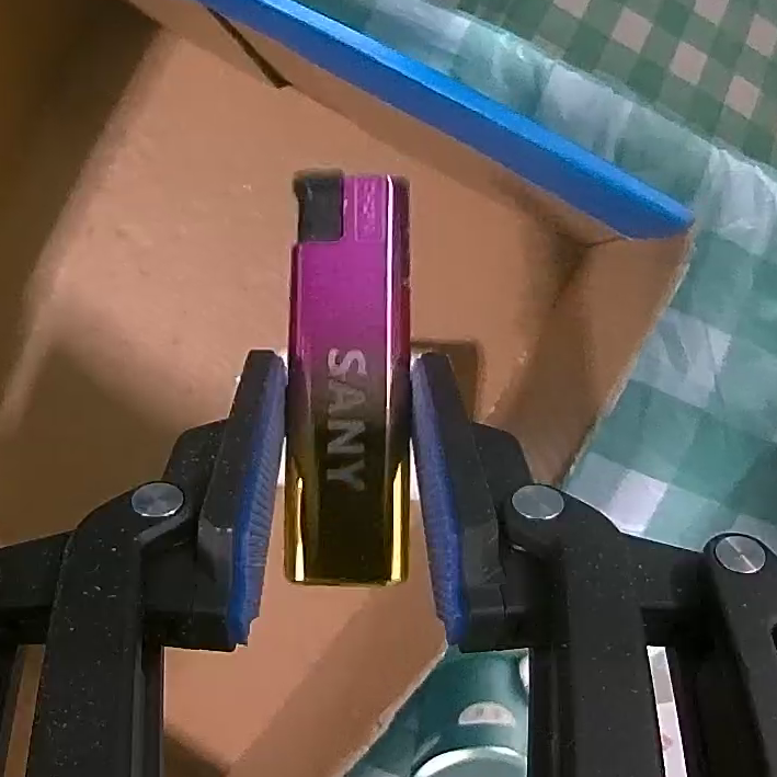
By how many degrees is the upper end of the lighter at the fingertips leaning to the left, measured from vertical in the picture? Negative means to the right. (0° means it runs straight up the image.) 0
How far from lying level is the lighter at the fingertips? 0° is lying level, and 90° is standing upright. 4°.
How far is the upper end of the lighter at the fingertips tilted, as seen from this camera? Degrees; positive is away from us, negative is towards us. -5
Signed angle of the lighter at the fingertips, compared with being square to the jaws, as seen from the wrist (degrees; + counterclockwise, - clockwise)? 0
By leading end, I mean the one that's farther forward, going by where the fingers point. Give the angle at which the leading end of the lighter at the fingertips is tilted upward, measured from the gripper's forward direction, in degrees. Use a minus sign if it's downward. 65
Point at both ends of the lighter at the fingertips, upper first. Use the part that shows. 347,171 and 349,586
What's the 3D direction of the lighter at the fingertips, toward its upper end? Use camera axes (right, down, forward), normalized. [-0.01, -1.00, -0.09]
